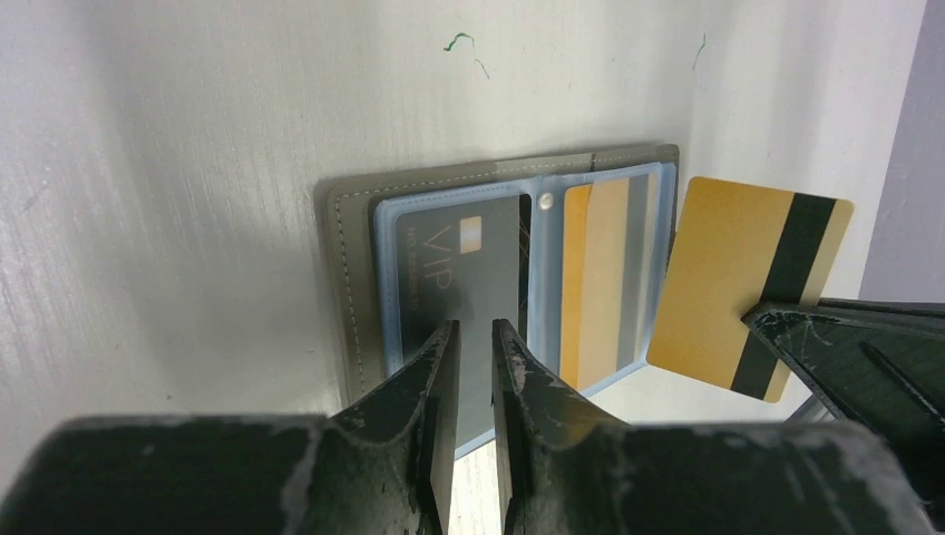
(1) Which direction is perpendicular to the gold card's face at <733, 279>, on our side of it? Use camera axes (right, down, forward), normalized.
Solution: [-0.52, 0.25, -0.82]
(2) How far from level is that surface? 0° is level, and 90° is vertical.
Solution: 69 degrees
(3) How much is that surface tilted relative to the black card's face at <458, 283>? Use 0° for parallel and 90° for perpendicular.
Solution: 68 degrees
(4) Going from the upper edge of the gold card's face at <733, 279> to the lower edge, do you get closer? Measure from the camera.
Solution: no
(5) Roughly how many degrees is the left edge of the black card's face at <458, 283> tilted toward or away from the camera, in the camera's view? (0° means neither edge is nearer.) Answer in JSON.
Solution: {"direction": "toward", "degrees": 37}
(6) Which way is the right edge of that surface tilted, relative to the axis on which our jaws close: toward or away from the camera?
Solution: away
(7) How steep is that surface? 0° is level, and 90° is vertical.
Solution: 1 degree
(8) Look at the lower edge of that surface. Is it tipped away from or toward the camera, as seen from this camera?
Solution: away
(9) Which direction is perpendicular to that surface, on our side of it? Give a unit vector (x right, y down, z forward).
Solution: [0.60, 0.23, -0.76]
